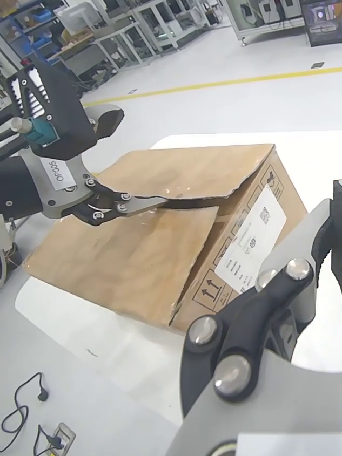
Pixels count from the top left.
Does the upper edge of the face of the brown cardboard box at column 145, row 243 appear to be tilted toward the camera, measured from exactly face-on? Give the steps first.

Normal (right, down, forward): x=-0.66, y=-0.50, z=-0.56
Result: No

